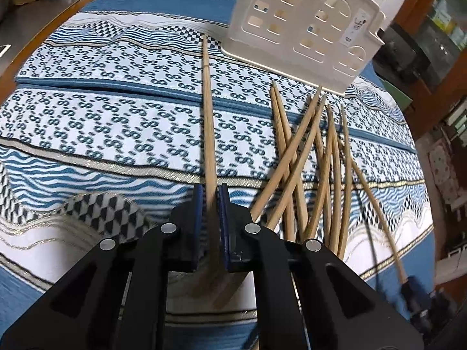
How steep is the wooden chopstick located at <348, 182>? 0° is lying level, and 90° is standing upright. 3°.
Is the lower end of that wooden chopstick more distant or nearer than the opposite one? Nearer.
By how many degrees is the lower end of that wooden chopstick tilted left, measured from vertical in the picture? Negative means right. 1
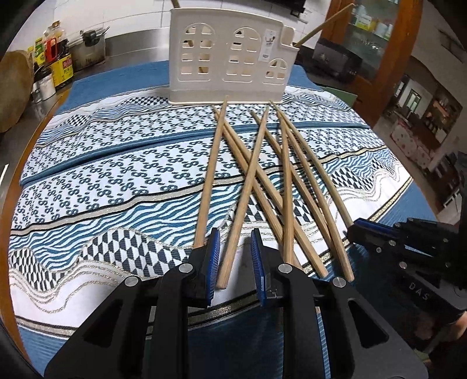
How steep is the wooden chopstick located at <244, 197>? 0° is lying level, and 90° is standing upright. 1°.
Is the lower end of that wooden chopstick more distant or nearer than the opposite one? Nearer.
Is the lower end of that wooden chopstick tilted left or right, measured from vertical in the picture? Left.
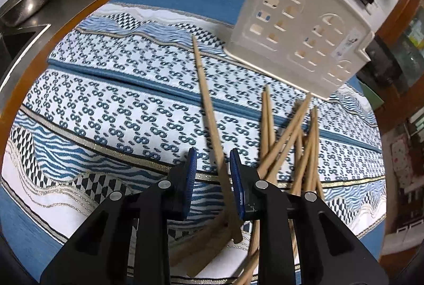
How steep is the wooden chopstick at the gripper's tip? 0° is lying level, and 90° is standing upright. 2°.
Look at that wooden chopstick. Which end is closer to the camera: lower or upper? Lower.
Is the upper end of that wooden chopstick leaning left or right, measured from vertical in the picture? Left.
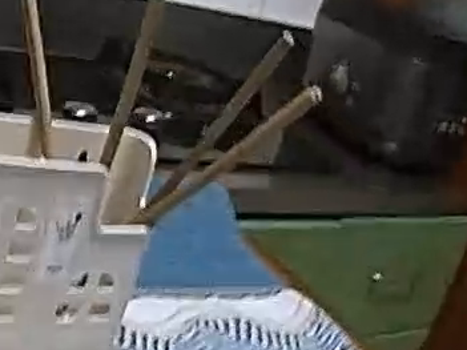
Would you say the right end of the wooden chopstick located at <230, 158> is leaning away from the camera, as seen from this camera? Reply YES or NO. NO
